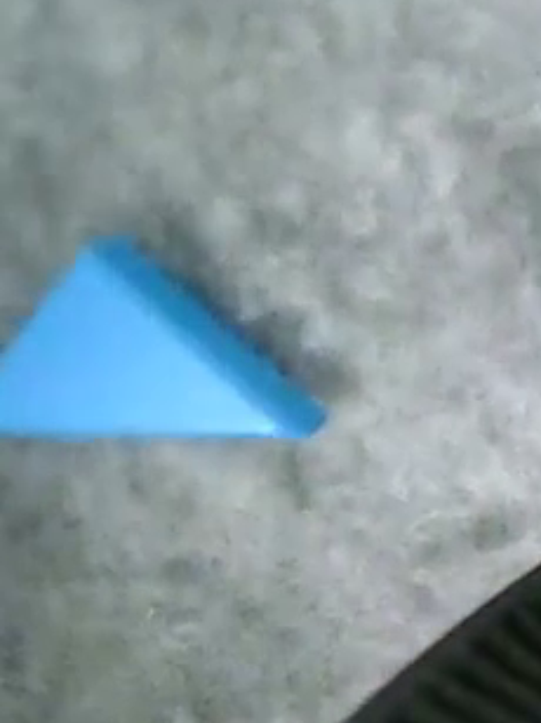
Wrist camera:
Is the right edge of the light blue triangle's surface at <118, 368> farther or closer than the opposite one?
Closer.
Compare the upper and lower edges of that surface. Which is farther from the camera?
The lower edge.
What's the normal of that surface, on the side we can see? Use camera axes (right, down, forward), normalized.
[-0.45, 0.29, -0.85]
